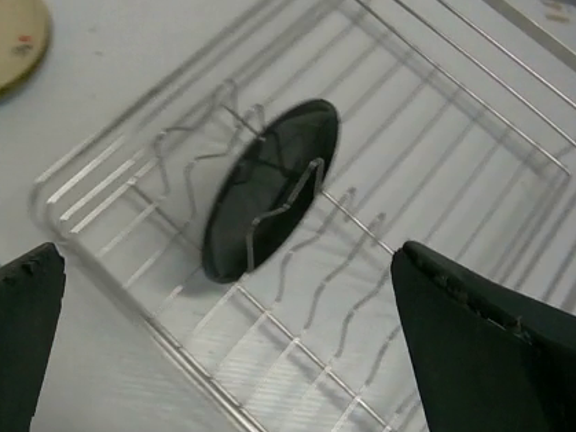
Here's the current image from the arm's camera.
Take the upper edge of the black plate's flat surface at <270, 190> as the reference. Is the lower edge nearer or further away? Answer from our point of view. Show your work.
Normal (right, down, forward): [0.62, 0.50, -0.61]
Result: Further away.
